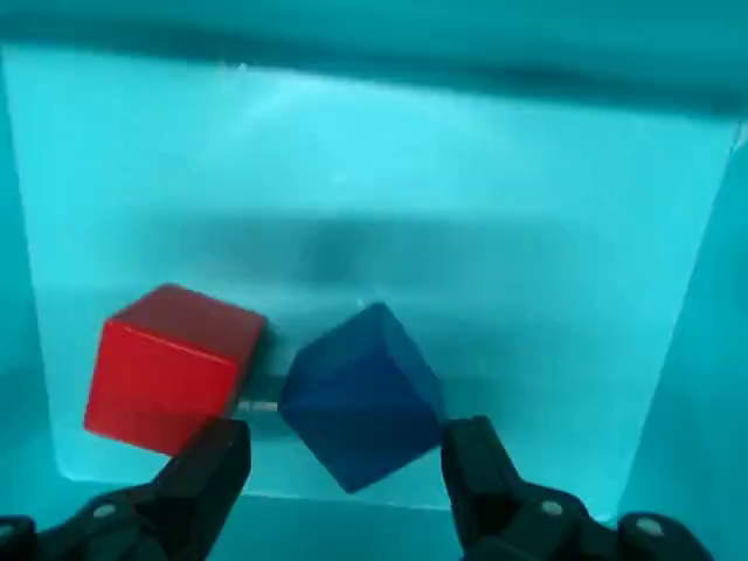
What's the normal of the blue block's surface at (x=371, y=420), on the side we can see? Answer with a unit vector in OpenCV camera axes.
(-0.01, 0.24, -0.97)
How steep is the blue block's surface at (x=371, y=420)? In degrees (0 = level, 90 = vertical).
2 deg
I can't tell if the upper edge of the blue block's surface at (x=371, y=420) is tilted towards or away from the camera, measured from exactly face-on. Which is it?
towards the camera
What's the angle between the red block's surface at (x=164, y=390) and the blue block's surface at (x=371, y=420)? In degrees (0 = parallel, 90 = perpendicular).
1 deg
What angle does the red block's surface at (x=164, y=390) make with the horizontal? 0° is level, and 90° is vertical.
2 deg
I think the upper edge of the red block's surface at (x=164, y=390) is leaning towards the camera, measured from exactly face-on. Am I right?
yes
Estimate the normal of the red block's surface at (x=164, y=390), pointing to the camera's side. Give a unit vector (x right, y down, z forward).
(0.01, 0.24, -0.97)
